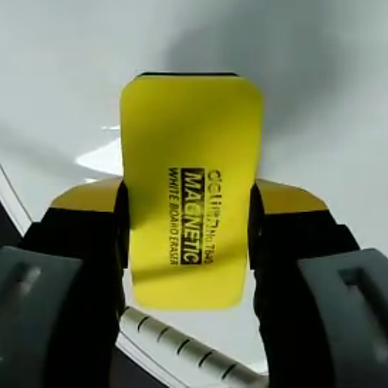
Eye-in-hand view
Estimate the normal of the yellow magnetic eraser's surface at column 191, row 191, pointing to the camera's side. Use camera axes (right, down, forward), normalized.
x=0.01, y=0.41, z=-0.91

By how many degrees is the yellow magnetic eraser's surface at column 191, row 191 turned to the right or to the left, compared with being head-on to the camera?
0 degrees

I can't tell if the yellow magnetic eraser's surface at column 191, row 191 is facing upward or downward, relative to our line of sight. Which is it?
down

